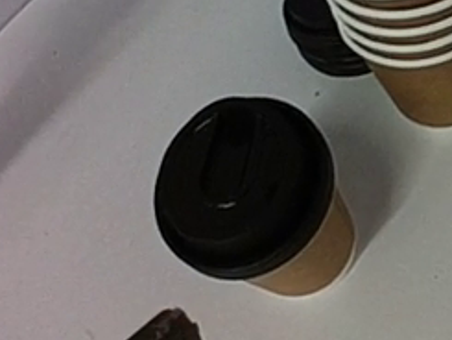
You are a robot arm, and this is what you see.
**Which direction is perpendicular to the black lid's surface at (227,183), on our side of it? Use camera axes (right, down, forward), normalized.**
x=-0.41, y=-0.40, z=-0.82

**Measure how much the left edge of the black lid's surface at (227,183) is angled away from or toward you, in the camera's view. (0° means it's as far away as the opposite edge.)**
away from me by 26 deg

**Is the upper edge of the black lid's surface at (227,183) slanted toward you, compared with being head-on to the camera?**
no

